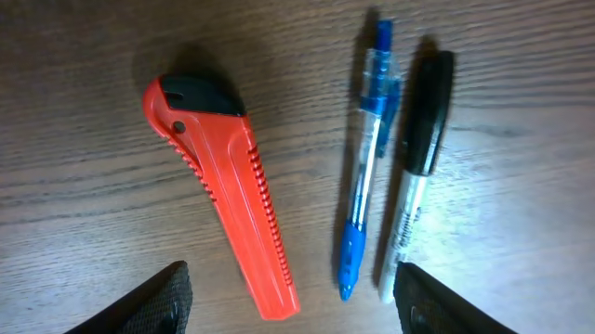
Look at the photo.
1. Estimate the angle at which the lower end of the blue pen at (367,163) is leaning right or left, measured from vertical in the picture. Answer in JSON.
{"direction": "left", "degrees": 11}
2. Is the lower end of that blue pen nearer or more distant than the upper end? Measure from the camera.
More distant
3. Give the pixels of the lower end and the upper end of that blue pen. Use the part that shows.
(341,300) and (393,21)
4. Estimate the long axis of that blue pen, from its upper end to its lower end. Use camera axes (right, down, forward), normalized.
(-0.07, 0.90, 0.42)
